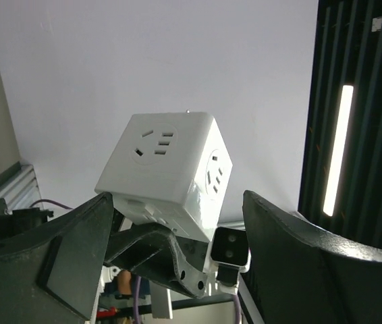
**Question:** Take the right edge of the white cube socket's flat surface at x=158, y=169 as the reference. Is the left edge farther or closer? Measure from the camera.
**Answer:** farther

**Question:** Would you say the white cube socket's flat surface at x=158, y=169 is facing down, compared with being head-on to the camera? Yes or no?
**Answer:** no

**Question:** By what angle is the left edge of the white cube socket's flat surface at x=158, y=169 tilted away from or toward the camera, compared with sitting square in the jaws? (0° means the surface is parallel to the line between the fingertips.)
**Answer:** away from the camera by 20°

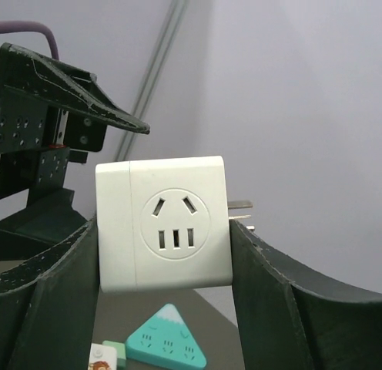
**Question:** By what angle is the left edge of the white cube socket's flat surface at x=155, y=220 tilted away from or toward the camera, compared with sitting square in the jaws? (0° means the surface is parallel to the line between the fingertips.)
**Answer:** toward the camera by 4°

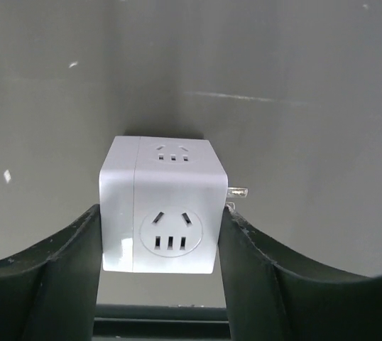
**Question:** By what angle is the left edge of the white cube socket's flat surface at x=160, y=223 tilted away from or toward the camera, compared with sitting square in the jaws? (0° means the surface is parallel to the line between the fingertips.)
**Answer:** toward the camera by 3°

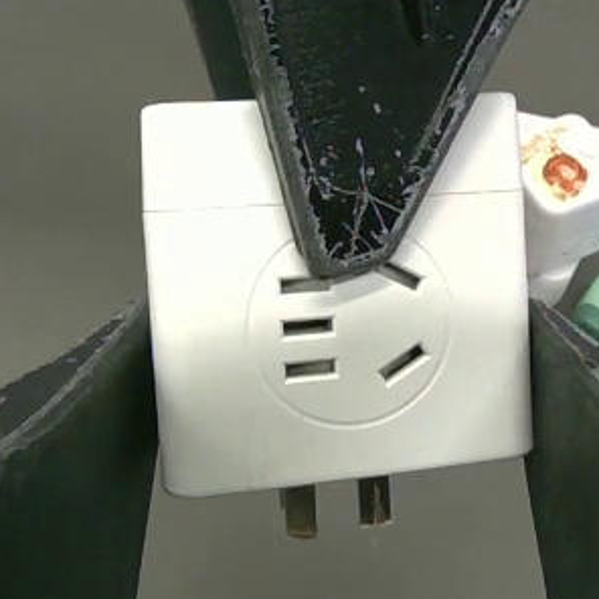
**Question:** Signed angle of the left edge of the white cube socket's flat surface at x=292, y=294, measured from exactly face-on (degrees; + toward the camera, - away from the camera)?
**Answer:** 4

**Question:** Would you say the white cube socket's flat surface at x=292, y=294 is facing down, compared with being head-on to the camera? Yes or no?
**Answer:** yes

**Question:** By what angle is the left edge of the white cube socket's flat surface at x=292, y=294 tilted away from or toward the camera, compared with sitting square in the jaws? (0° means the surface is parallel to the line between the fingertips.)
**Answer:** toward the camera by 8°

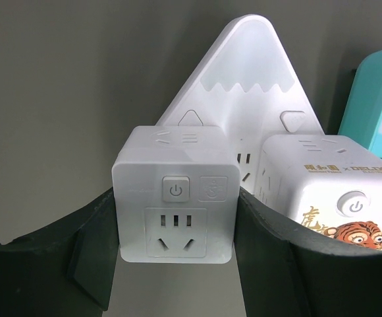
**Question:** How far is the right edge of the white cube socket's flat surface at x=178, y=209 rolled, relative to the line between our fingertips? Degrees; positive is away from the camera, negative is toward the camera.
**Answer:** -1

